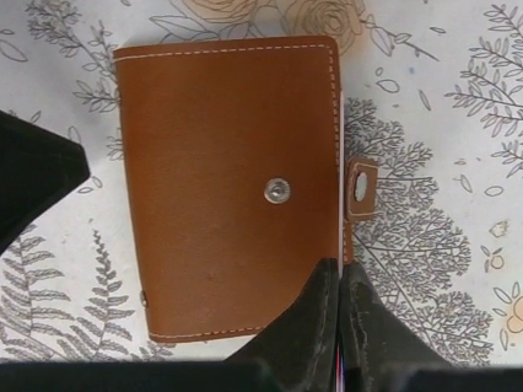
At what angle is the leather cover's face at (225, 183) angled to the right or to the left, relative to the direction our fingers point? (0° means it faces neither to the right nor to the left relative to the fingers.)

9° to the right

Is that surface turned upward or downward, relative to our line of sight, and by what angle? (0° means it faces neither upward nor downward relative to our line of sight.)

6° downward

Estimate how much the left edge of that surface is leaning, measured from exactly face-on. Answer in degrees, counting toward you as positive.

-6

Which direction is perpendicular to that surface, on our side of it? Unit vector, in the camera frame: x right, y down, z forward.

(-0.04, 0.13, -0.99)

